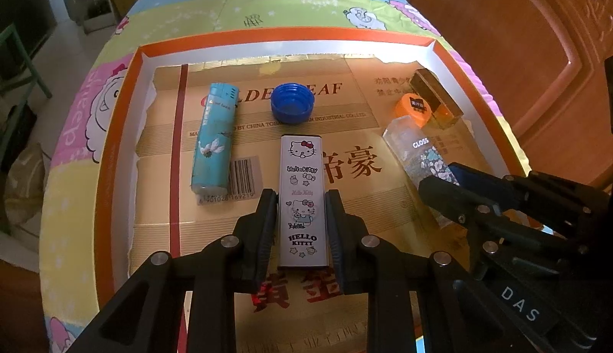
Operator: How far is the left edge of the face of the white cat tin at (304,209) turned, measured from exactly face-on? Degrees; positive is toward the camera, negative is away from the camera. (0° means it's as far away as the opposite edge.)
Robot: 11
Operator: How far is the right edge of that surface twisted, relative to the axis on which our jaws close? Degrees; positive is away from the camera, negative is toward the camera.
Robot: 9
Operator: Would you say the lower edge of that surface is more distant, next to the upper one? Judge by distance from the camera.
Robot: no
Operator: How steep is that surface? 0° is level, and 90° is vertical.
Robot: 4 degrees
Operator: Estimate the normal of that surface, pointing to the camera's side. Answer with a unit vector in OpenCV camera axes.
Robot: x=0.18, y=-0.45, z=-0.88
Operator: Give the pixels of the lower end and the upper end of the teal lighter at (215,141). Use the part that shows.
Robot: (209,200) and (224,83)
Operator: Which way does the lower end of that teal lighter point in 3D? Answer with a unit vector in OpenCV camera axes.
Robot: x=0.09, y=0.92, z=-0.39
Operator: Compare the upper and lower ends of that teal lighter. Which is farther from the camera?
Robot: the upper end
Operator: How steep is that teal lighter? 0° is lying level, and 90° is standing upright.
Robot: 1 degree
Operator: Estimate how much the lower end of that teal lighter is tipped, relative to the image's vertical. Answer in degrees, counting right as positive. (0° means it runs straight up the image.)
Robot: -8
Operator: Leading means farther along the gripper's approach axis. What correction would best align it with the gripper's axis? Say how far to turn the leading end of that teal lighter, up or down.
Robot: turn it down by 41 degrees
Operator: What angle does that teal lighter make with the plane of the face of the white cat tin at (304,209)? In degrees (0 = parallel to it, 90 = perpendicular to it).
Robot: 3 degrees
